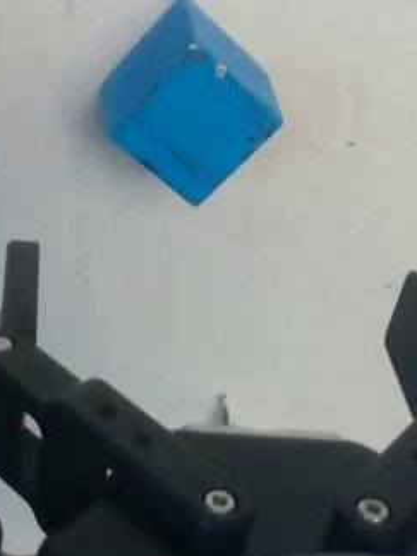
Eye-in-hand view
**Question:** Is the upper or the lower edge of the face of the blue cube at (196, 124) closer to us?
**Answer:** the upper edge

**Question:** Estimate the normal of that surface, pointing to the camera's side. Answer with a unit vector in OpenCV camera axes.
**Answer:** x=0.11, y=0.58, z=-0.81

